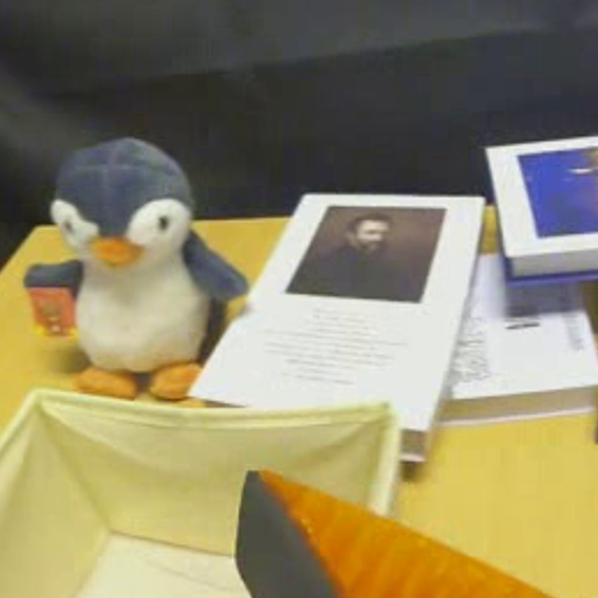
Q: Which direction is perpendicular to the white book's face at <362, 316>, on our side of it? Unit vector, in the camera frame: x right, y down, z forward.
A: x=-0.18, y=-0.75, z=-0.64
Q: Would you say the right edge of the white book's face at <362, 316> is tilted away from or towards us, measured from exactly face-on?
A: Towards
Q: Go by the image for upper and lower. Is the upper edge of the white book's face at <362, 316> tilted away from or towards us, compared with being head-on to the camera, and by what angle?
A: Away by 48 deg
